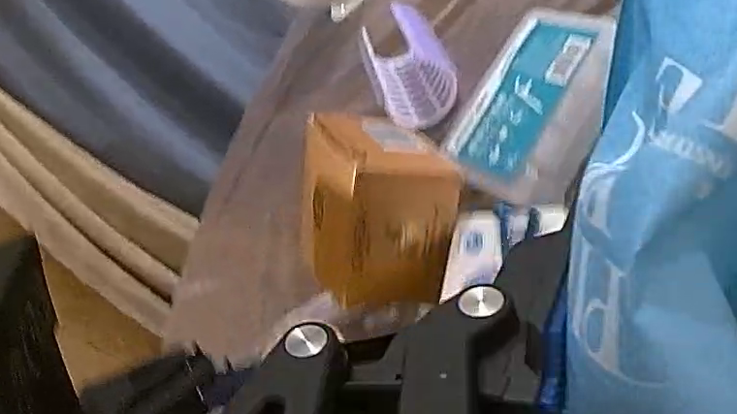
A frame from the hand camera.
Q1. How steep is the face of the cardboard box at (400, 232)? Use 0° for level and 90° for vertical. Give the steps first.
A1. Normal (right, down, forward): (0.32, 0.39, -0.86)
Up: (-0.72, -0.42, -0.54)
Result: 86°.

